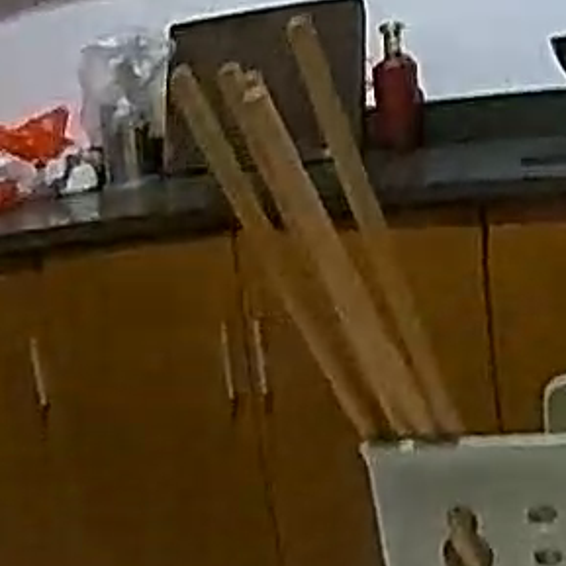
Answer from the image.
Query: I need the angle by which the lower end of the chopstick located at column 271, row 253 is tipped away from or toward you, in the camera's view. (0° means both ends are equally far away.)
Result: 6 degrees away
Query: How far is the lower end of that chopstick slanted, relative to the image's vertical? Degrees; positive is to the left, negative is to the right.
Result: -28
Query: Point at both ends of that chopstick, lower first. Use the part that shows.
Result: column 372, row 437 and column 178, row 65
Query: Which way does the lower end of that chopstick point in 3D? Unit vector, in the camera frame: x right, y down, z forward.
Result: (0.49, 0.86, 0.12)
